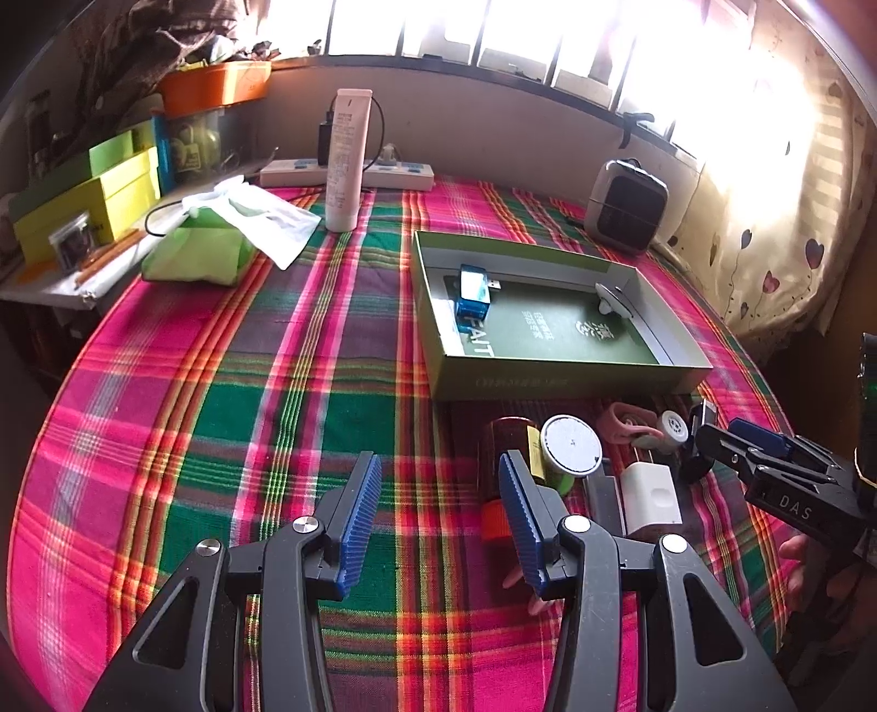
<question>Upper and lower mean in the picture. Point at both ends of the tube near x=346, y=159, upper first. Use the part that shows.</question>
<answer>x=357, y=88 and x=338, y=231</answer>
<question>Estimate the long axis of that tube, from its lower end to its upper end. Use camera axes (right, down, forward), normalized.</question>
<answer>[0.22, -0.72, -0.66]</answer>
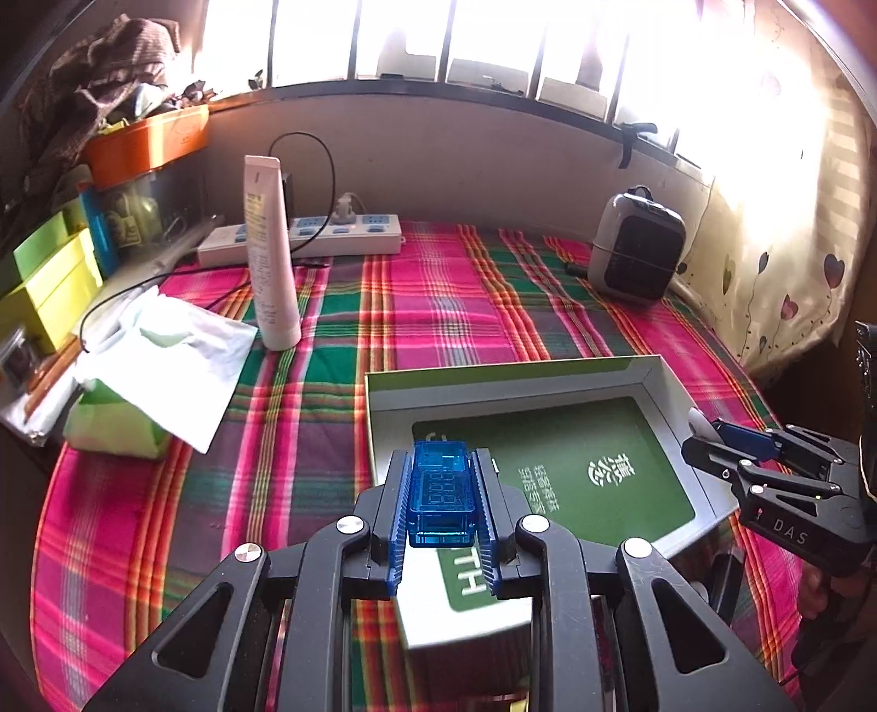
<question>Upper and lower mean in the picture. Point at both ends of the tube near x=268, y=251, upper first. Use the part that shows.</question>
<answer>x=260, y=153 and x=285, y=350</answer>
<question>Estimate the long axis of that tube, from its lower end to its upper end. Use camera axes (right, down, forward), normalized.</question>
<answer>[0.11, -0.77, -0.62]</answer>
